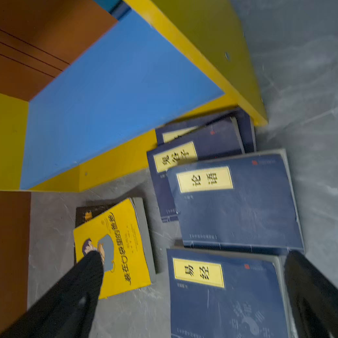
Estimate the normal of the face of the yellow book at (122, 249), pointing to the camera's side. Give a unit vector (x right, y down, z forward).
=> (-0.63, -0.03, -0.77)
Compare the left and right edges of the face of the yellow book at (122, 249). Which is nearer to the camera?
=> Right
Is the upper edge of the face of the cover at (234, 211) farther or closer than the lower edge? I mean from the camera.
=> Closer
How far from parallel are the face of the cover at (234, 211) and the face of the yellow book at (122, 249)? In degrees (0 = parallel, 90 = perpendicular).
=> 13 degrees
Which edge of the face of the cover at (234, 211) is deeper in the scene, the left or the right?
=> Left
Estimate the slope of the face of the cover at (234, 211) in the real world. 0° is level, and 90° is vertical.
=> 18 degrees
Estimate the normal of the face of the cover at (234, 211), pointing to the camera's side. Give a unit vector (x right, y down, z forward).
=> (-0.61, 0.20, -0.77)
